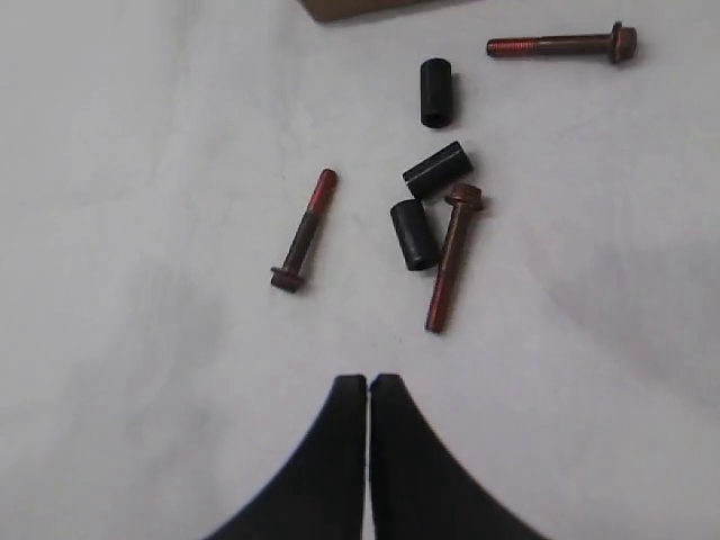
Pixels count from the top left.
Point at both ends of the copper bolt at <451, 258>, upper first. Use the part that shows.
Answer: <469, 184> and <433, 332>
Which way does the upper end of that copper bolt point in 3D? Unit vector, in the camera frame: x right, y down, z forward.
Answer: (0.26, -0.95, 0.14)
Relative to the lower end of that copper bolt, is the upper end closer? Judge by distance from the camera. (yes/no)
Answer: No
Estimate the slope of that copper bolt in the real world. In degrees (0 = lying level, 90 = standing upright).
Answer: 3 deg
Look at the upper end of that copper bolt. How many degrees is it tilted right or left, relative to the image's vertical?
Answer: Right by 14 deg
